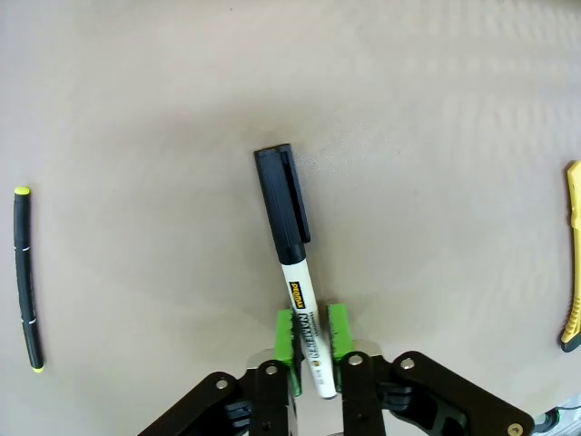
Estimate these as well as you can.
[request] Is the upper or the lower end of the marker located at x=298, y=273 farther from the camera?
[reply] The lower end
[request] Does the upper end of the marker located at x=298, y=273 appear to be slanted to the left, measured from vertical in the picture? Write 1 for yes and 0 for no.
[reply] 1
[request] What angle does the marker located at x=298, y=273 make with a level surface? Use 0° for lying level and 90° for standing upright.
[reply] 5 degrees
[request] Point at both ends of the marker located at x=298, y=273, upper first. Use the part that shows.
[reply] x=270, y=147 and x=326, y=398
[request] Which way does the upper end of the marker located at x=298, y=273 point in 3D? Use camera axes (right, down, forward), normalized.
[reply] x=-0.21, y=-0.96, z=-0.17
